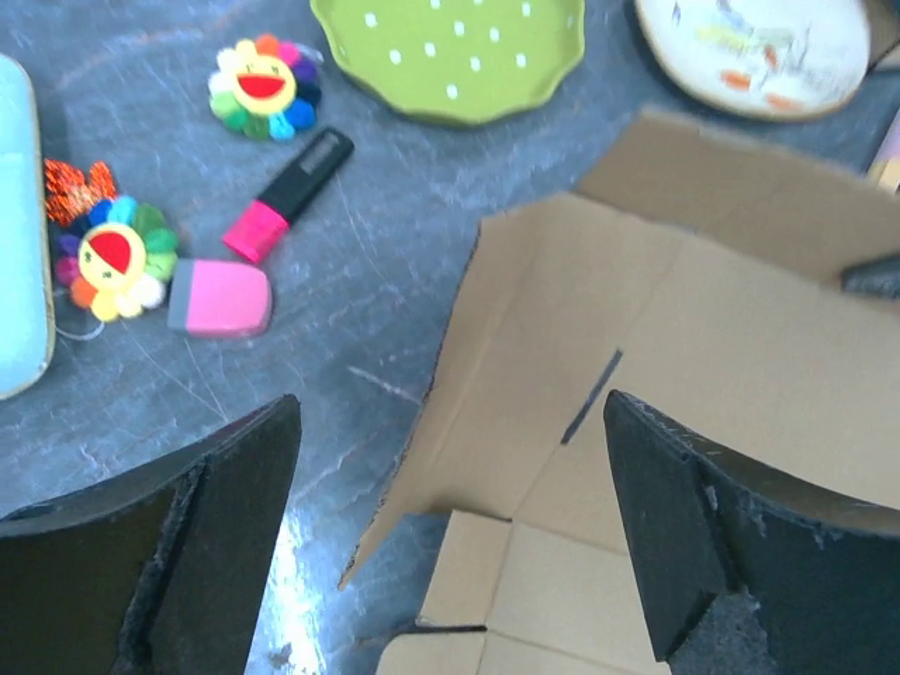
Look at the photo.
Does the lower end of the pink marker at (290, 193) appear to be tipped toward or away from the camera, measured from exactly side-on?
toward

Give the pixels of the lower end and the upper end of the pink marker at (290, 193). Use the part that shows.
(238, 253) and (343, 133)

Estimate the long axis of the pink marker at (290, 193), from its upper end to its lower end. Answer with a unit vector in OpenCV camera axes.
x=-0.52, y=0.79, z=-0.32

